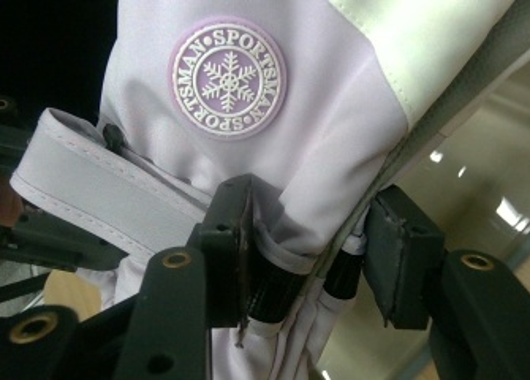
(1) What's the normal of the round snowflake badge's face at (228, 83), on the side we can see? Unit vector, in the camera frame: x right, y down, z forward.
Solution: (-0.08, 0.38, -0.92)
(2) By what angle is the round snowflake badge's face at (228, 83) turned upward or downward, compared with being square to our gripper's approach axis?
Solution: 4 degrees downward.
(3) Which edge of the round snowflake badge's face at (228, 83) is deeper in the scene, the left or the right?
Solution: The left edge.
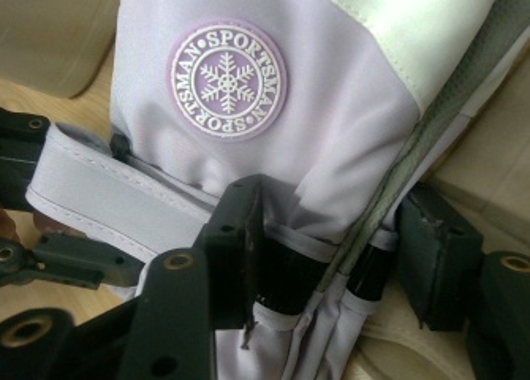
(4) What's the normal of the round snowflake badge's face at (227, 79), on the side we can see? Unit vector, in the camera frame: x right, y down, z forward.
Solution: (-0.26, 0.33, -0.91)
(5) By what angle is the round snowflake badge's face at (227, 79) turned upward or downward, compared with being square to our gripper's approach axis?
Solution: 2 degrees downward.
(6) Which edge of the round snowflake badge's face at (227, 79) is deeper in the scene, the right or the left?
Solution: The left edge.
